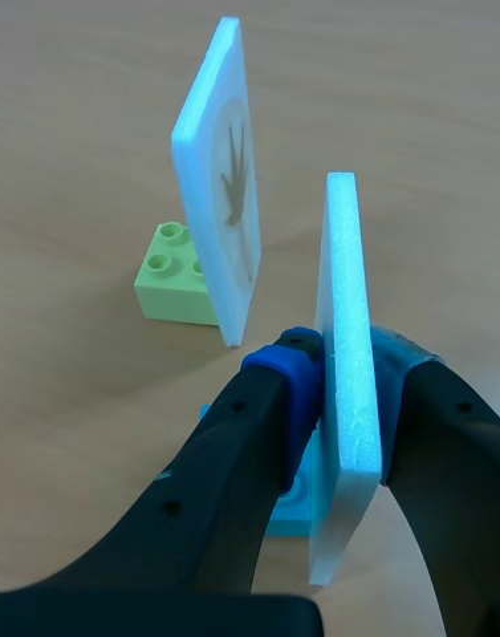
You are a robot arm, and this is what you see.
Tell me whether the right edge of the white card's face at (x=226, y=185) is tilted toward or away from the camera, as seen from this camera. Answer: Away
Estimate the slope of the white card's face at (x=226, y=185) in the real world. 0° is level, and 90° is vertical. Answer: 87 degrees
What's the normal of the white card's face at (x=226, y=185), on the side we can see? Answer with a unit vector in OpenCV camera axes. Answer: (0.98, 0.10, -0.17)
